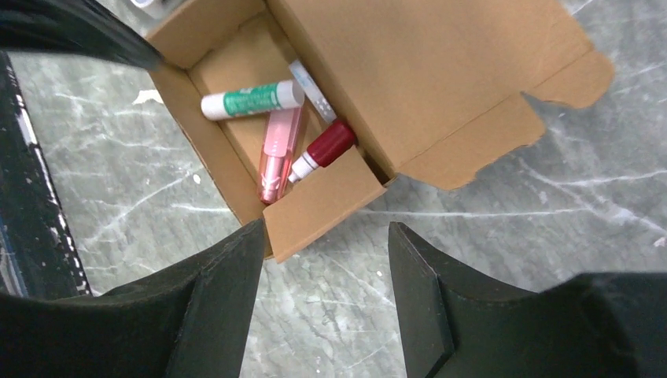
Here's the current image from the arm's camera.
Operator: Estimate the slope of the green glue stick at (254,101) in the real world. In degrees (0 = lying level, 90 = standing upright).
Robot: 12°
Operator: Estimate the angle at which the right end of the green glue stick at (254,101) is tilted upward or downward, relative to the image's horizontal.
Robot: 10° upward
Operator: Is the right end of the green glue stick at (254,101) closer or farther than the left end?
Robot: closer
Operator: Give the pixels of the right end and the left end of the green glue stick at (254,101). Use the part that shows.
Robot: (303,92) and (201,110)
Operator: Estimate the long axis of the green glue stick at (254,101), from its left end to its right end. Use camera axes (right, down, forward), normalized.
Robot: (0.93, -0.06, -0.36)
